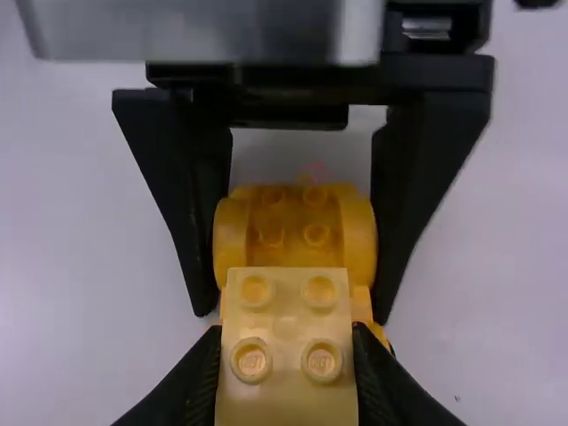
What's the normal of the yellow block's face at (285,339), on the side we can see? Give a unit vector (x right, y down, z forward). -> x=-0.02, y=-0.54, z=-0.84
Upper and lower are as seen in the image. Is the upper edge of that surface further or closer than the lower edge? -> further
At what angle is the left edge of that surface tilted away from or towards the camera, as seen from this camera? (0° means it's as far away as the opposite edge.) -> away from the camera by 1 degree
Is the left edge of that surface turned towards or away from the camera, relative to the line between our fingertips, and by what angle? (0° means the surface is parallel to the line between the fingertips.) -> away from the camera by 1 degree
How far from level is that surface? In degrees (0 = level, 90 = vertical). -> 3 degrees
